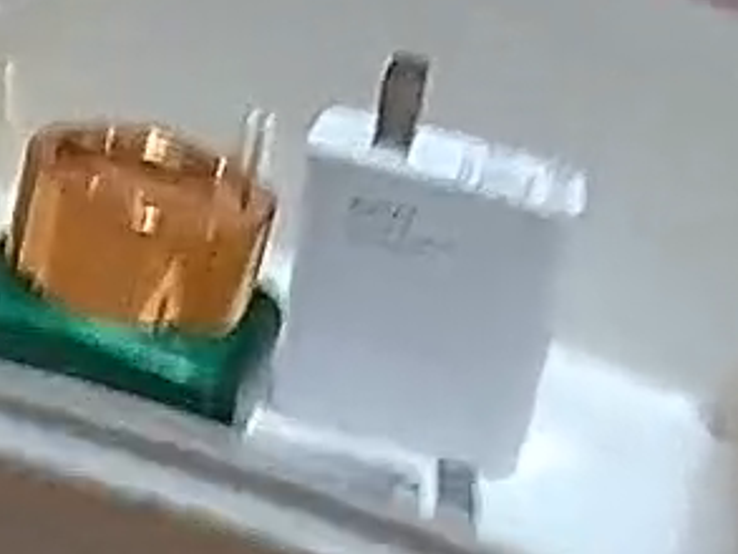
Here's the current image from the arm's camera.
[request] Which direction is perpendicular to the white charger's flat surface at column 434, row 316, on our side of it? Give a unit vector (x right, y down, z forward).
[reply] x=-0.12, y=0.37, z=-0.92
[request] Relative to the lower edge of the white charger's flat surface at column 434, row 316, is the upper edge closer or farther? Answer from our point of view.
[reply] closer
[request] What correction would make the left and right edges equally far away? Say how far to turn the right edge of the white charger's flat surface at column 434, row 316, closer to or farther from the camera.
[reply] turn it 6° farther from the camera
